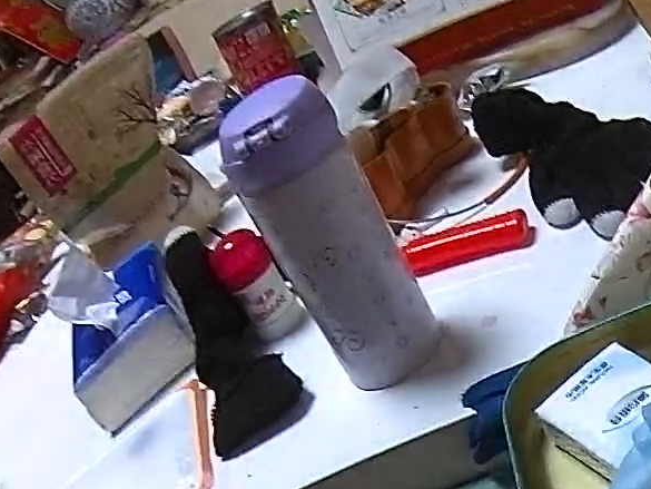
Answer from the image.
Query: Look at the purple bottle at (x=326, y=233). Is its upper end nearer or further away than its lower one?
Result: nearer
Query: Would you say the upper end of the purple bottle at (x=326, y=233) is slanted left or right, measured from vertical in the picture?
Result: left
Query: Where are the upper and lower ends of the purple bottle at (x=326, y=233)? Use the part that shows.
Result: (x=258, y=88) and (x=402, y=379)
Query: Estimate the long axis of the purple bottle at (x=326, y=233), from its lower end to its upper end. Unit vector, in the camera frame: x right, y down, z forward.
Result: (-0.44, -0.80, -0.41)
